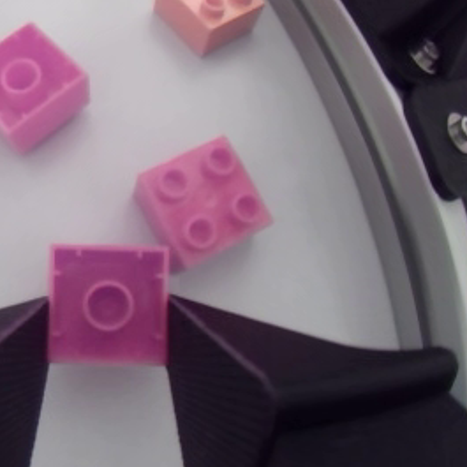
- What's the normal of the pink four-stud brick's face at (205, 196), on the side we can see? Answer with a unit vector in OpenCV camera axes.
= x=0.31, y=-0.14, z=-0.94
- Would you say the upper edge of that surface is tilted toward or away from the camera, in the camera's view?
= away from the camera
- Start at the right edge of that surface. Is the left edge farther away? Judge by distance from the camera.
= no
